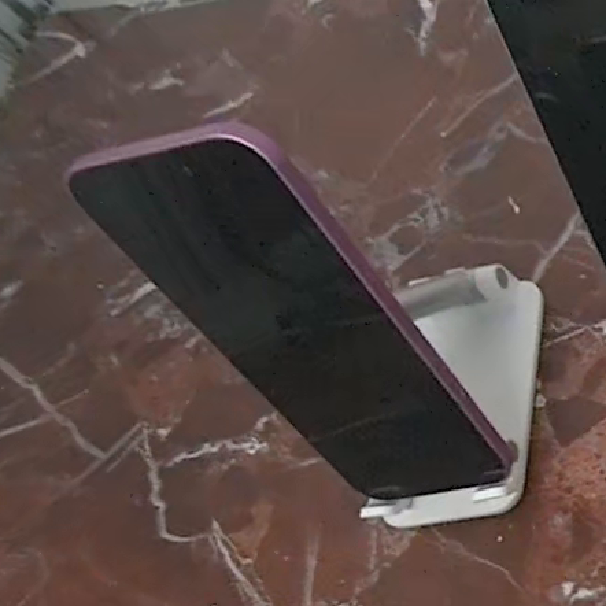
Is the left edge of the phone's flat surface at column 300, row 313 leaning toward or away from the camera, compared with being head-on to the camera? away
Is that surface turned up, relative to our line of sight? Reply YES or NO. NO
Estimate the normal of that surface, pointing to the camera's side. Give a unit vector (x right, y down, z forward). (-0.41, 0.62, -0.67)
